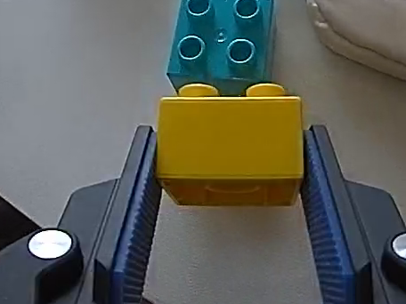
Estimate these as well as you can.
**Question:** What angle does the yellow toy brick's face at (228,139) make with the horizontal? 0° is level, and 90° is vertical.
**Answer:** 4 degrees.

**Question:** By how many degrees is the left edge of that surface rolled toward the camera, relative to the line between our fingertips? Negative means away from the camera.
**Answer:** -4

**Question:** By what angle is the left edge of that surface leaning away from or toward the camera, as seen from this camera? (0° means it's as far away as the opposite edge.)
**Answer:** Away by 4 degrees.

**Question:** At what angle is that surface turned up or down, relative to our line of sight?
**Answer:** Up by 15 degrees.

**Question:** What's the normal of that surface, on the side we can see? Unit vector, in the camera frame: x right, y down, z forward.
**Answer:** (-0.10, -0.24, -0.97)

